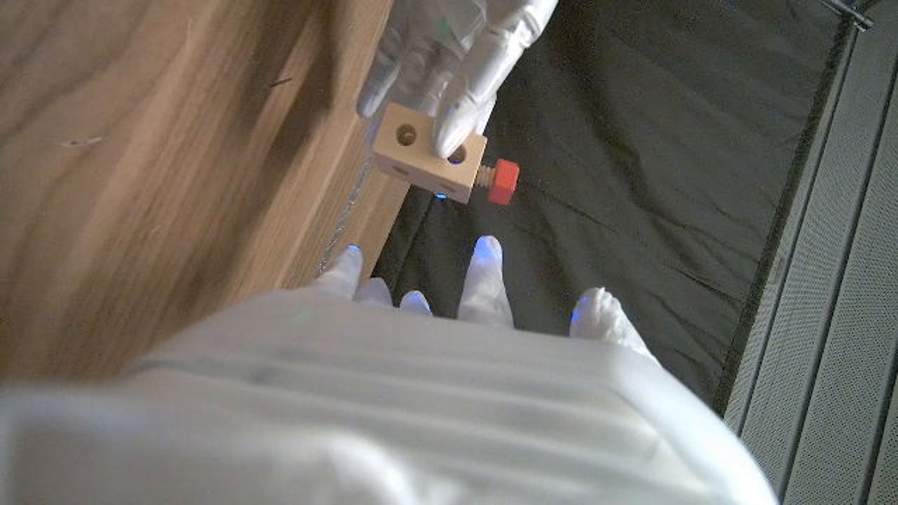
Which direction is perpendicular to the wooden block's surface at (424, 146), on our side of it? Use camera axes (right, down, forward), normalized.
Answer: [0.00, -0.16, -0.99]
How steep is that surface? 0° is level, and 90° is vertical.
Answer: 89°
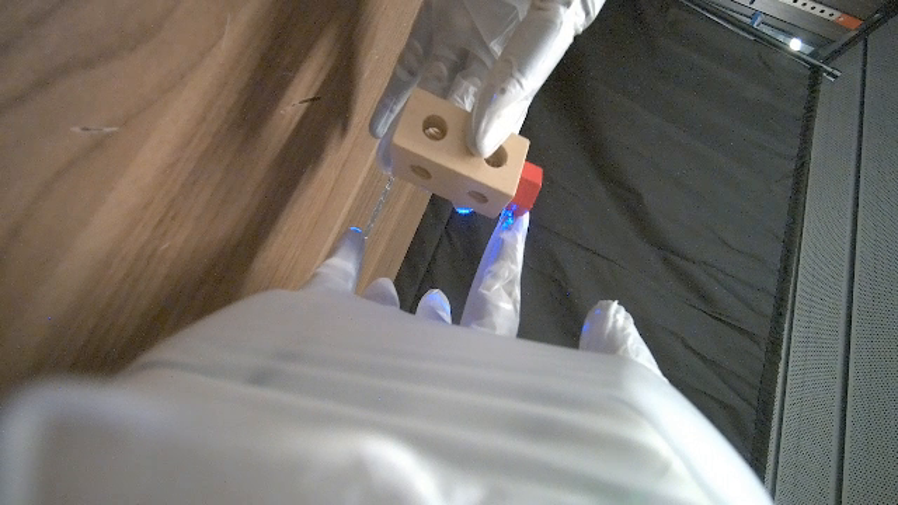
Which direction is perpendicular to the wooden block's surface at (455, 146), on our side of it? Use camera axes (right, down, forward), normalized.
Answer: [0.11, -0.16, -0.98]
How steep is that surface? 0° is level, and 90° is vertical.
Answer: 83°
